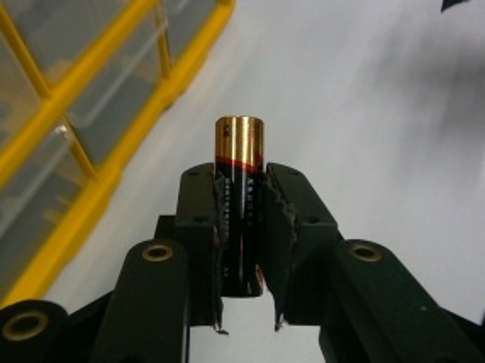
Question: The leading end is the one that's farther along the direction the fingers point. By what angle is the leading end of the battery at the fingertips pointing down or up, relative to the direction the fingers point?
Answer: 64° up

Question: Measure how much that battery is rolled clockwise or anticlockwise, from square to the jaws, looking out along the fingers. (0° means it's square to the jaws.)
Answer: 1° clockwise

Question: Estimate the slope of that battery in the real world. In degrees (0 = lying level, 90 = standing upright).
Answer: 20°

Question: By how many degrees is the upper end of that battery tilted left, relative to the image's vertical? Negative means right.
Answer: 0

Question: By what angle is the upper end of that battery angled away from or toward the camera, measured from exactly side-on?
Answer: 6° away

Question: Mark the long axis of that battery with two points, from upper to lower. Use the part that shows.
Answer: (240, 116) and (240, 296)

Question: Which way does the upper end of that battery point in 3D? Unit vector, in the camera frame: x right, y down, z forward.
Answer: (0.00, -0.99, 0.16)

